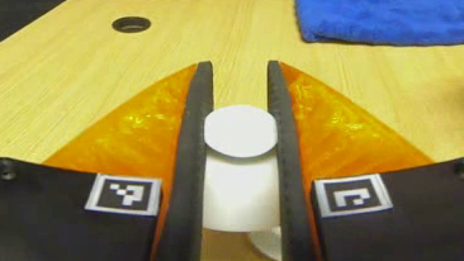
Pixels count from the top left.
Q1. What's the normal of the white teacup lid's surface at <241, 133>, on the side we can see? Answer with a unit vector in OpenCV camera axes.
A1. [-0.02, -0.63, -0.78]

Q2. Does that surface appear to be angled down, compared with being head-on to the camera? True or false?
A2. false

